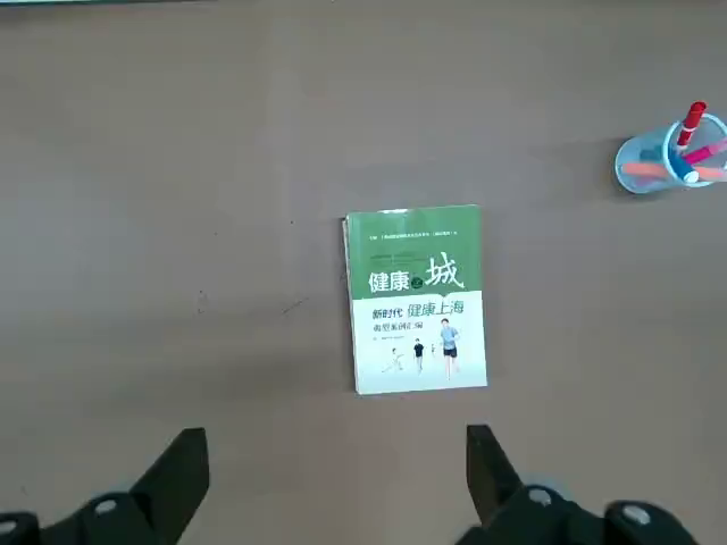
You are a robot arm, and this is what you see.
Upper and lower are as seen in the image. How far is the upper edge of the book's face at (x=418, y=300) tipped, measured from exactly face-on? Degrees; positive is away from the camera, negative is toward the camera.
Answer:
-6
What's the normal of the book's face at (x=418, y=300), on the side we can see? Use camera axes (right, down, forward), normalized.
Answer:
(0.06, 0.05, -1.00)
